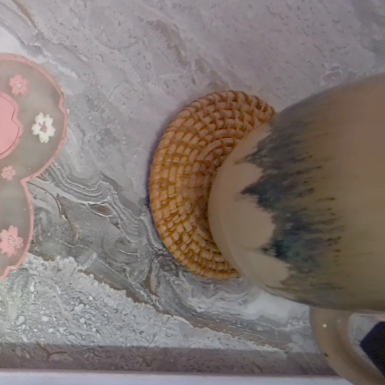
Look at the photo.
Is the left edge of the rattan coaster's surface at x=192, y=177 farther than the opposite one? no
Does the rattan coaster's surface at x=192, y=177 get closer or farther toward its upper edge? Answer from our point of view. farther
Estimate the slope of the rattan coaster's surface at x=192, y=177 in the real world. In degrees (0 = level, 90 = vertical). 6°
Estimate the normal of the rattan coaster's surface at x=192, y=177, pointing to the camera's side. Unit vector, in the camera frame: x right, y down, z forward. [0.70, -0.11, -0.71]
